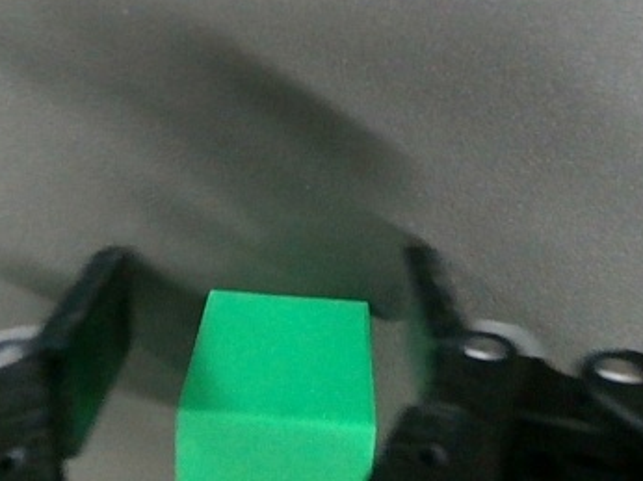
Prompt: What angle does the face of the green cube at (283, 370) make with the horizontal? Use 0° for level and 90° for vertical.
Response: 89 deg

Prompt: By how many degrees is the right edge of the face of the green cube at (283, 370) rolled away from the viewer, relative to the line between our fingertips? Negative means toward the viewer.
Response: 4

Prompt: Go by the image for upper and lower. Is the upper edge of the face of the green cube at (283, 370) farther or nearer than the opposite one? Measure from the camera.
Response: farther

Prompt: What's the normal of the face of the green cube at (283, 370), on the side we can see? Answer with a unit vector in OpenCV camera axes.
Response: [0.06, -0.84, -0.54]

